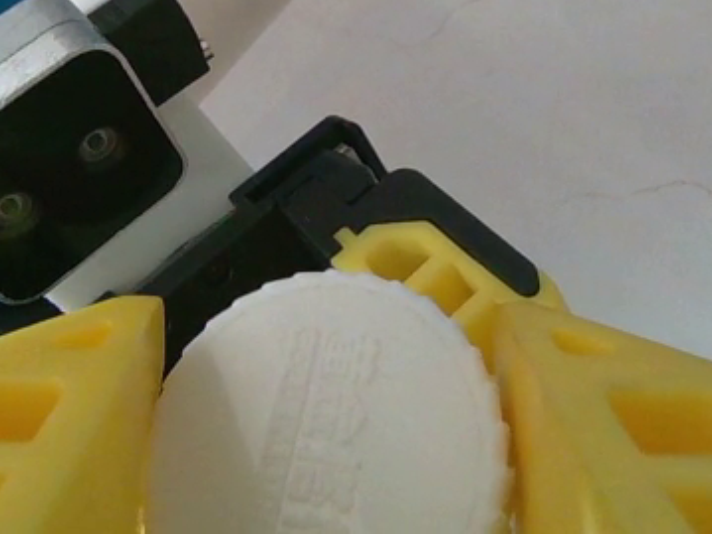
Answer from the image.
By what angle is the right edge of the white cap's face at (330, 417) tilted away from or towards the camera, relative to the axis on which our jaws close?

Towards by 8°

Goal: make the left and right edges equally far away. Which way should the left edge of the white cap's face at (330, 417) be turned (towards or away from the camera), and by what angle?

Turn it towards the camera by 7°

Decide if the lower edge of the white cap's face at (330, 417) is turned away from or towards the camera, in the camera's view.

Towards

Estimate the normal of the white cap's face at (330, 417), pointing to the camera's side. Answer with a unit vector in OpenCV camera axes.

(-0.10, -0.37, -0.92)

